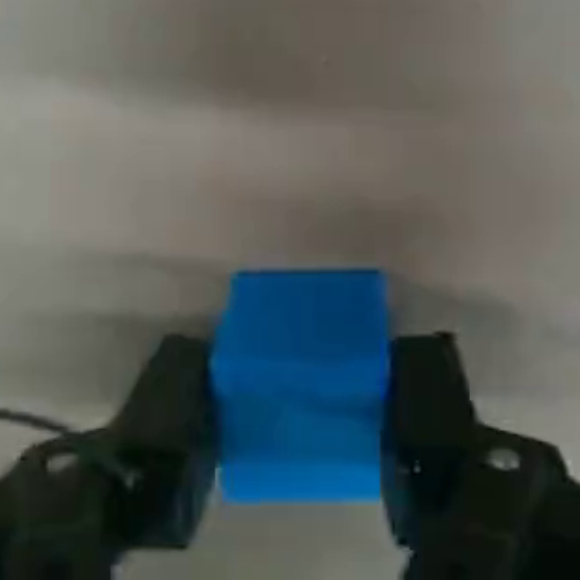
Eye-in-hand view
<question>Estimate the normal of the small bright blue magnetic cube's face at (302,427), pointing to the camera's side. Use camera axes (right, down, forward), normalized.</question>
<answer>x=-0.09, y=0.53, z=-0.84</answer>
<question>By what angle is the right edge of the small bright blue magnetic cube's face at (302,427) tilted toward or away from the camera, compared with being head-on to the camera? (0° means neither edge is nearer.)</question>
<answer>5 degrees toward the camera</answer>
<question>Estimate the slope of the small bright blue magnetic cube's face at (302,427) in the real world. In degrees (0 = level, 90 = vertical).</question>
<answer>3 degrees</answer>
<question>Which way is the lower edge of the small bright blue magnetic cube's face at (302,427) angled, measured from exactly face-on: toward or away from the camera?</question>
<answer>away from the camera</answer>
